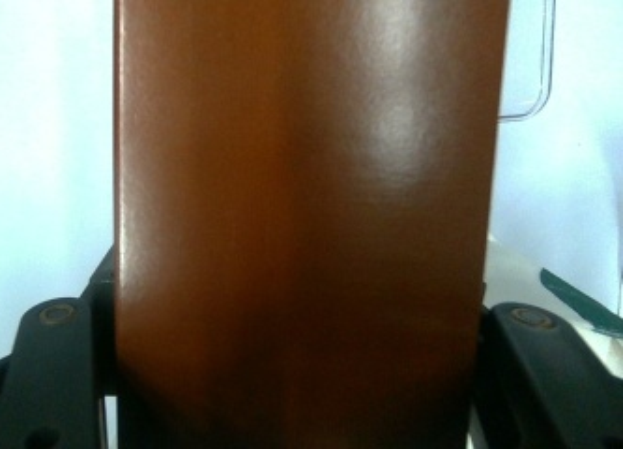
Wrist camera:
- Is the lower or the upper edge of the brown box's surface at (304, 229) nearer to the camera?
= The upper edge
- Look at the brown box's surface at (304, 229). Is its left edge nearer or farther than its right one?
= Nearer
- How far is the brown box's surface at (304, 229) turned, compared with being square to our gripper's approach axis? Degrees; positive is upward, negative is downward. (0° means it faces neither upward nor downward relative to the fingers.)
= 10
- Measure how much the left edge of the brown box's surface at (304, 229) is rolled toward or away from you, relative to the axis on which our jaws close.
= 2 degrees away from me
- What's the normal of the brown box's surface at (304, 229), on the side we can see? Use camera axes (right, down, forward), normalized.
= (0.18, 0.15, -0.97)
